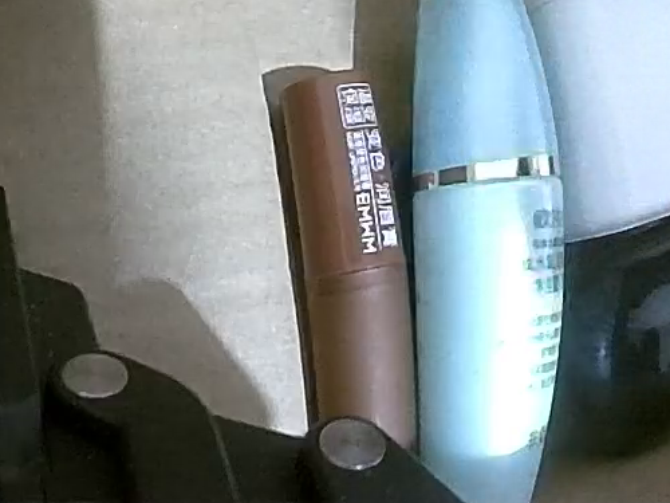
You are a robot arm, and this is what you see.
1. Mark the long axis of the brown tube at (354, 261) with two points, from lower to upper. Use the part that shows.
(367, 454) and (325, 68)
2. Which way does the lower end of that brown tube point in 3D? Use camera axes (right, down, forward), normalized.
x=0.14, y=0.99, z=0.01
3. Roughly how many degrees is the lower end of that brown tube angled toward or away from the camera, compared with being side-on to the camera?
1 deg away
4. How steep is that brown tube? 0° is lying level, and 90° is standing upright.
3 deg
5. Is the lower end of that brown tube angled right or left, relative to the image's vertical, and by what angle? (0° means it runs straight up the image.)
6 deg right
